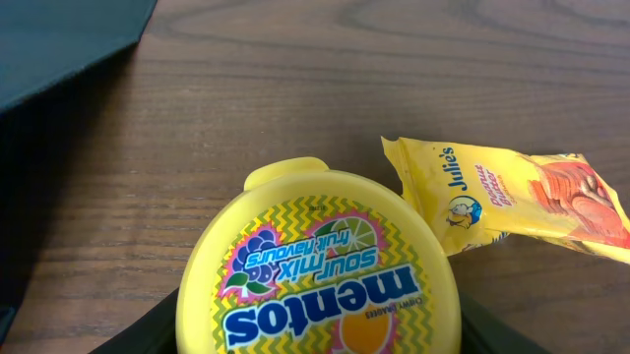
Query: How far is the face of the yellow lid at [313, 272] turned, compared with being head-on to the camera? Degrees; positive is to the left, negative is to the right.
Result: 1
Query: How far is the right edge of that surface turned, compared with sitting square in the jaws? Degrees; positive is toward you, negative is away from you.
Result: 1
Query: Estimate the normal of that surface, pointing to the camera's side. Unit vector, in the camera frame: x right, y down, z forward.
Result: (-0.01, -0.38, -0.93)
